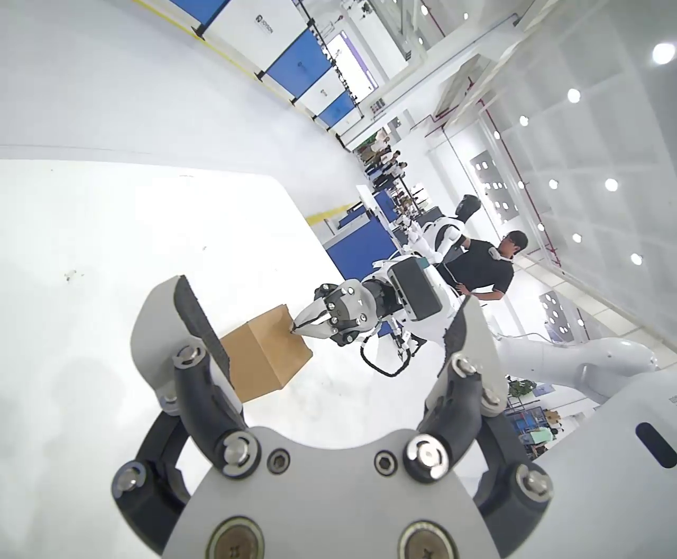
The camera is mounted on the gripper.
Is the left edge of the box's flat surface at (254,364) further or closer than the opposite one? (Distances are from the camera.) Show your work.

Normal (right, down, forward): x=-0.19, y=0.13, z=-0.97
Result: Further.

